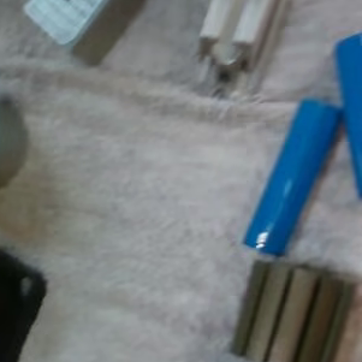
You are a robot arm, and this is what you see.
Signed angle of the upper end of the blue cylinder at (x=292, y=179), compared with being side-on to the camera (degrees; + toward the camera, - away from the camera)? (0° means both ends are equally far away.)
-6
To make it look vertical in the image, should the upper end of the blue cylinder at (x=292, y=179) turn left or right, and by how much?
Turn it left by 23 degrees
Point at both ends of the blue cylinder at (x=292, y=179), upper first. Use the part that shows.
(x=325, y=102) and (x=261, y=252)
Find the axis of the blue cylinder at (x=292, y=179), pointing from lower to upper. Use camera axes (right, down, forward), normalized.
x=0.34, y=-0.94, z=0.05
